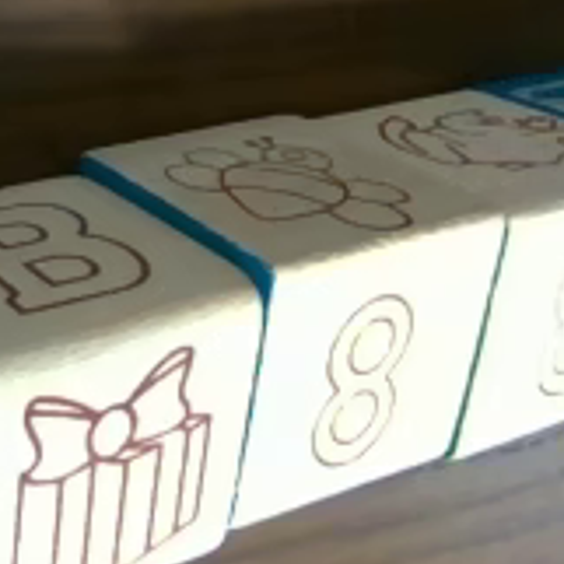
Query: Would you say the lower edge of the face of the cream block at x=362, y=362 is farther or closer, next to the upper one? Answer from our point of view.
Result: farther
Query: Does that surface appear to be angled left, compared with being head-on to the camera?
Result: nope
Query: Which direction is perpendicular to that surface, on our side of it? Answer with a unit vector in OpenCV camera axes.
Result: x=0.69, y=0.42, z=-0.59
